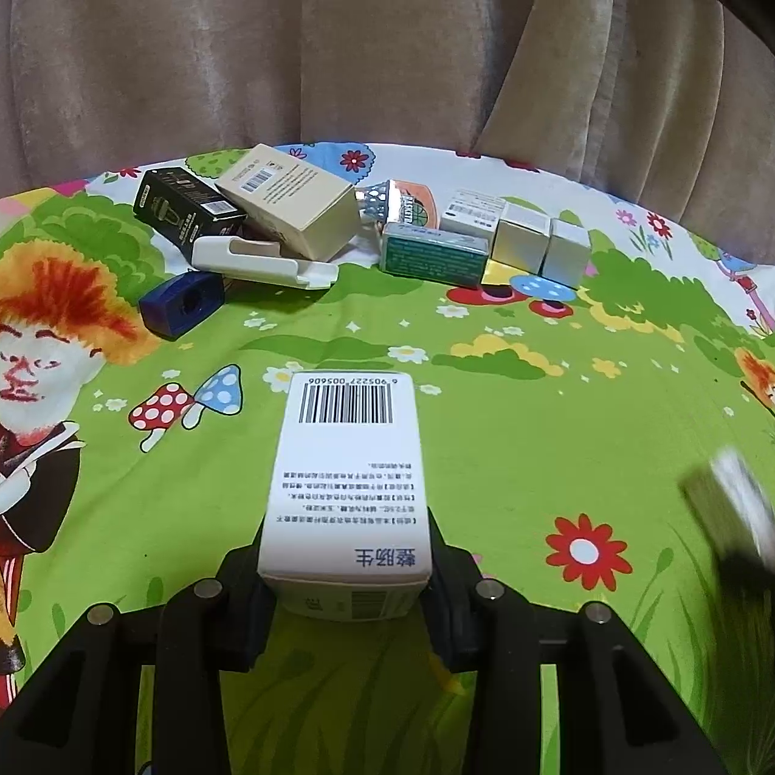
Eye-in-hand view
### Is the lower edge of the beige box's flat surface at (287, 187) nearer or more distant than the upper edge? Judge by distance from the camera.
Nearer.

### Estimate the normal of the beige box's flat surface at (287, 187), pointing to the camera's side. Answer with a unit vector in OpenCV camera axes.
(-0.02, -0.22, -0.98)

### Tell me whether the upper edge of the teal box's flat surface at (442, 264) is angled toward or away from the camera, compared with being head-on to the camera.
Toward.

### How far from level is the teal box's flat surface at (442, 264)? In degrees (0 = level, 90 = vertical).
89°.

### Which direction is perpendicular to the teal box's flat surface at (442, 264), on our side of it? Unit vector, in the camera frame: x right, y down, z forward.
(-0.21, 0.68, -0.70)

